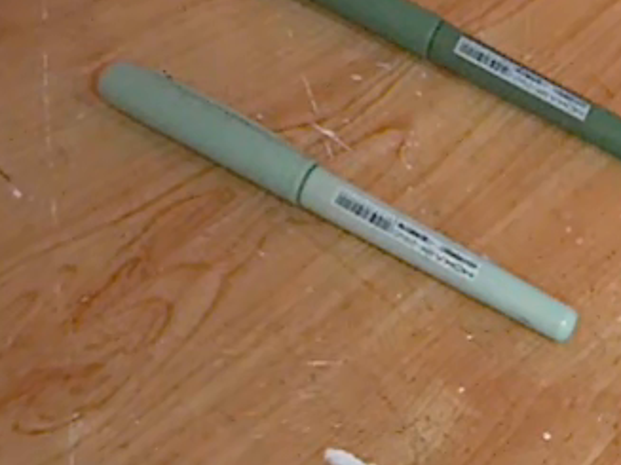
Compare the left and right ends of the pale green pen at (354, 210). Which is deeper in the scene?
the left end
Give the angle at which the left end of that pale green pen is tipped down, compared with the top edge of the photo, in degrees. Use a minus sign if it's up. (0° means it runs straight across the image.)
-29
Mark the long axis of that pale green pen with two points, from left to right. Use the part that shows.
(104, 71) and (574, 332)
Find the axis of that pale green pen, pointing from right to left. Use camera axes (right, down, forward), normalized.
(-0.87, -0.45, 0.21)
